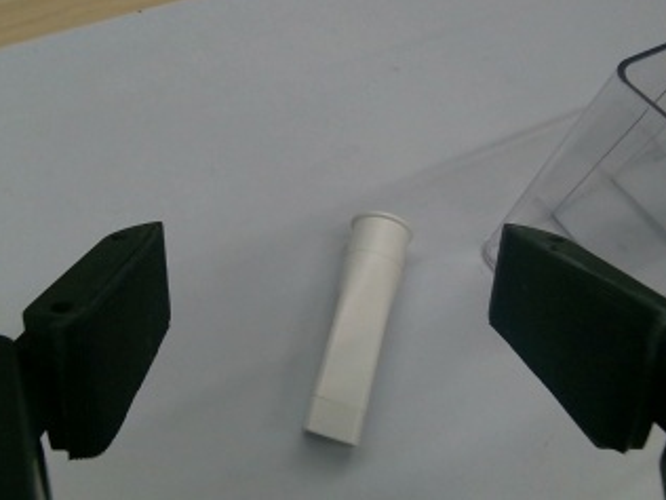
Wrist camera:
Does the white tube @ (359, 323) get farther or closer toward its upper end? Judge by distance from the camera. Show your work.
Ends: upper (385, 213); lower (332, 438)
Axis, lower to upper (right, down, forward): [0.25, -0.88, 0.41]
Result: farther

